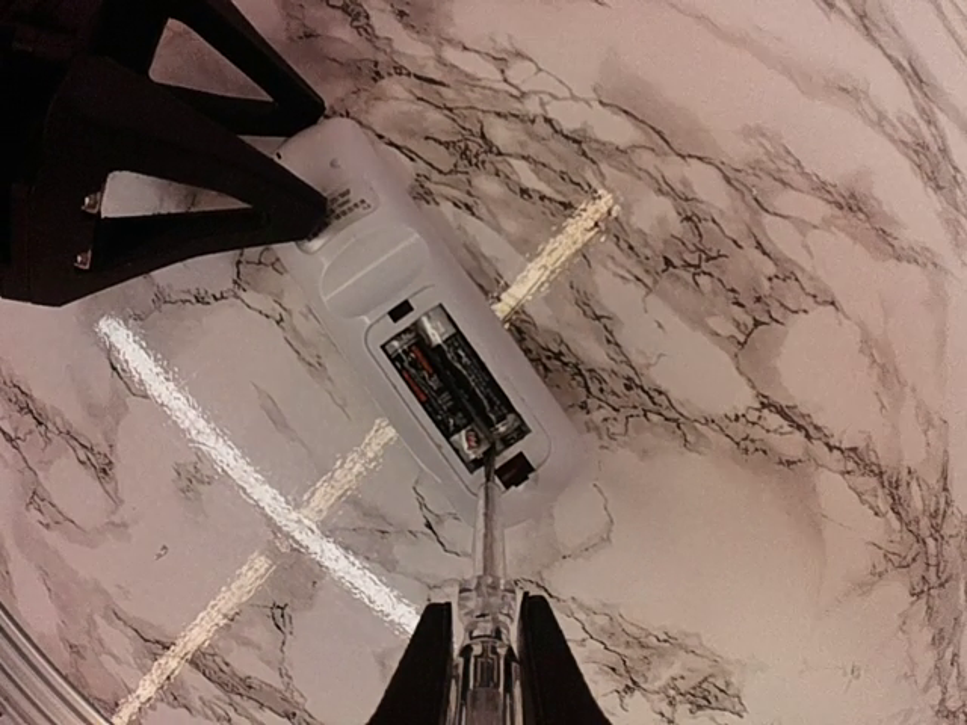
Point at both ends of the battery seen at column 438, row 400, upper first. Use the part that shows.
column 394, row 337 and column 483, row 463

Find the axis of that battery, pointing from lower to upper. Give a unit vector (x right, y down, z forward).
x=-0.57, y=-0.82, z=-0.05

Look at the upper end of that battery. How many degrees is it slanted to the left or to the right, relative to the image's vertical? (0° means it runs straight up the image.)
35 deg left

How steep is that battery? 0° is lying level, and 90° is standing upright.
0 deg

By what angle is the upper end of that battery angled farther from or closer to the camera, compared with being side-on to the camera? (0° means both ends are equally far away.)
3 deg closer

